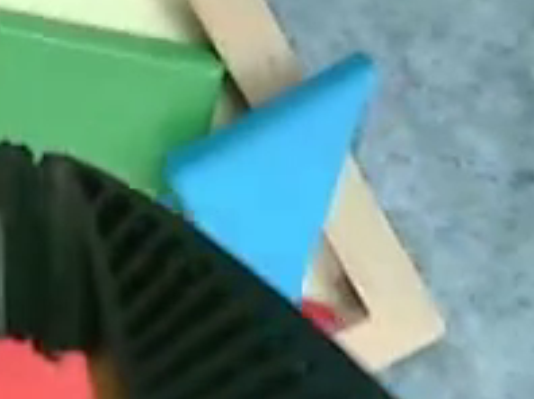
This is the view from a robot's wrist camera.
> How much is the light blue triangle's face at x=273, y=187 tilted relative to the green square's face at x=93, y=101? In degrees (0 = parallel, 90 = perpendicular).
6°
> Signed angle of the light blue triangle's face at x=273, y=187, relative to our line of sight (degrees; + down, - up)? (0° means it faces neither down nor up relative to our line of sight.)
30
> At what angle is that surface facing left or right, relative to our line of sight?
10° right
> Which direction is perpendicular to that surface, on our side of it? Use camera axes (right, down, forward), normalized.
(0.15, 0.50, -0.85)
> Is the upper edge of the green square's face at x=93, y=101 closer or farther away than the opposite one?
Closer
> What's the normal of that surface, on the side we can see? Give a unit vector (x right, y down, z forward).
(0.20, 0.42, -0.88)
